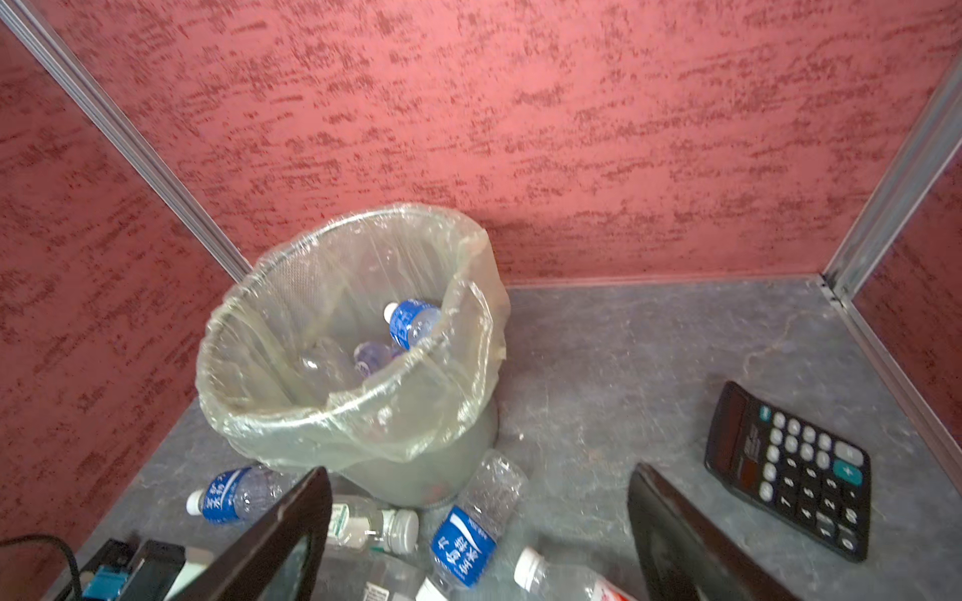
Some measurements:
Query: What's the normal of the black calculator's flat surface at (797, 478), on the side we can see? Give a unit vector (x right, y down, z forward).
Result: x=-0.11, y=-0.63, z=-0.77
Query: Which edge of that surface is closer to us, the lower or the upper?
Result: the lower edge
